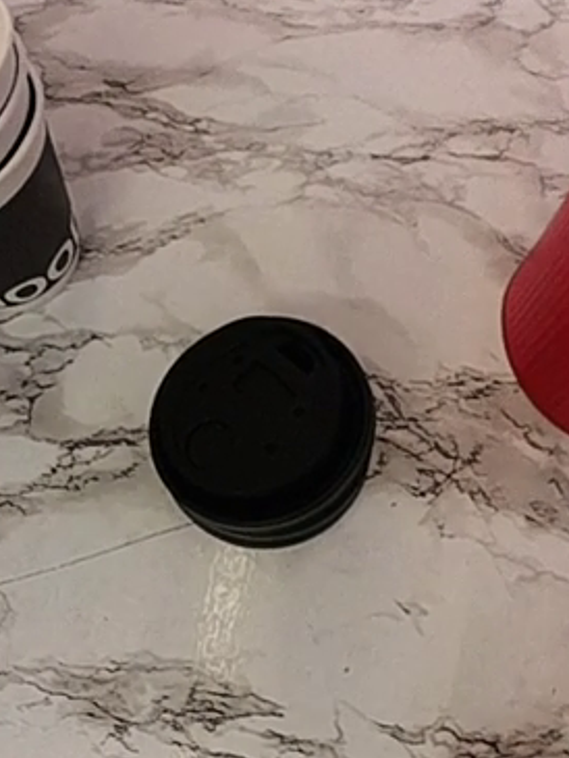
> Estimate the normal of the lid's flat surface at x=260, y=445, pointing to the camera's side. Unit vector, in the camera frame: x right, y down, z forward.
[-0.23, -0.39, -0.89]
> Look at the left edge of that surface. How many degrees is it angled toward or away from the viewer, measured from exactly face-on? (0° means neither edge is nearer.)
Away by 16 degrees
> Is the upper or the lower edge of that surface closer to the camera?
Lower
